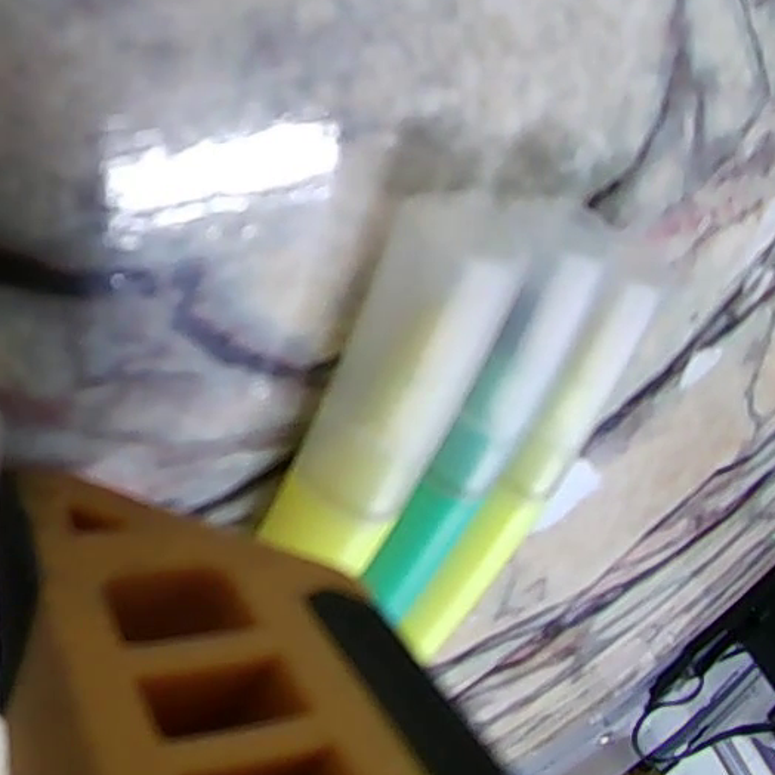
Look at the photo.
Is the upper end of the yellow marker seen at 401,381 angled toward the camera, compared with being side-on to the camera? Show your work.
Ends: upper 474,193; lower 310,561
Axis, lower to upper (right, down, forward): (0.34, -0.82, -0.46)
Result: Yes
